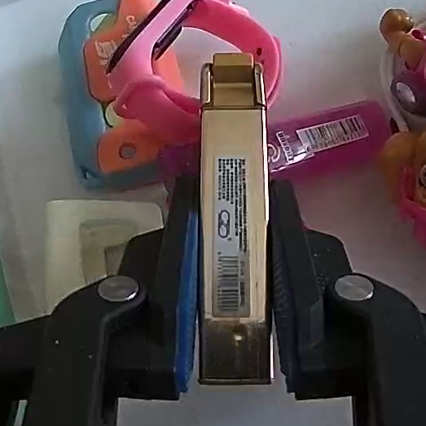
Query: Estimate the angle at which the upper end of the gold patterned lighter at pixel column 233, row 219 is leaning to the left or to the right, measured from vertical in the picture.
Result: 1° to the left
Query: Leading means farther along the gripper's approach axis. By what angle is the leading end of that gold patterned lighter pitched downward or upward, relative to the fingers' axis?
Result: 44° upward
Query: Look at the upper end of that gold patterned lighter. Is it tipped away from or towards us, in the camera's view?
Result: away from us
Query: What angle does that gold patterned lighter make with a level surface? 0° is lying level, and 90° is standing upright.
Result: 2°
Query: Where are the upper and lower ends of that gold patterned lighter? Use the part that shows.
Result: column 230, row 53 and column 236, row 384
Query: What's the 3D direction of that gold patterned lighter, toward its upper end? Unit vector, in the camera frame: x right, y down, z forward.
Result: x=0.00, y=-0.97, z=0.24
